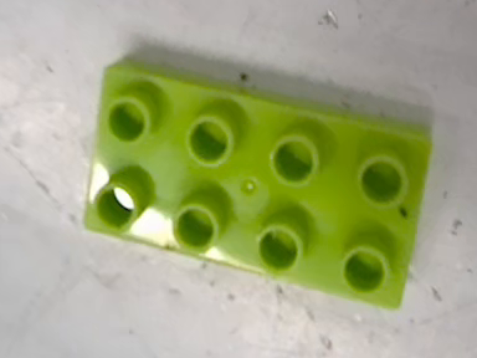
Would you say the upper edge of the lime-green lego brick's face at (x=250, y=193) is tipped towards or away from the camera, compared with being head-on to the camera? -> Towards the camera.
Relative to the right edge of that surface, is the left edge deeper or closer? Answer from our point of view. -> Deeper.
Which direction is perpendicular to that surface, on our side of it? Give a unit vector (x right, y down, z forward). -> [-0.20, 0.27, -0.94]
